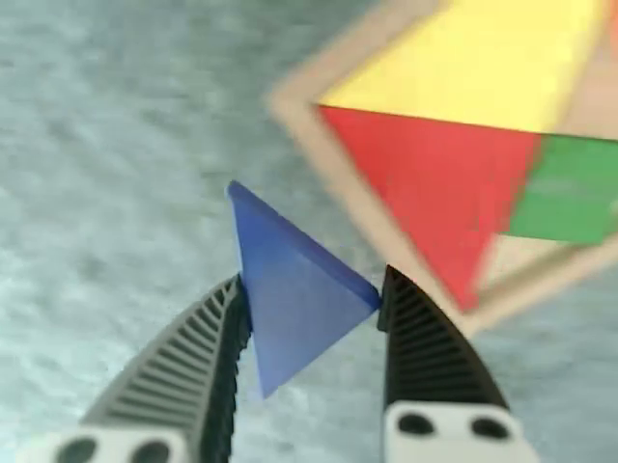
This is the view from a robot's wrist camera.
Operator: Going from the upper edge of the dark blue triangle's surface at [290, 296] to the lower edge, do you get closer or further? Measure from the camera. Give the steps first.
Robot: Normal (right, down, forward): [-0.12, 0.41, -0.90]
Result: further
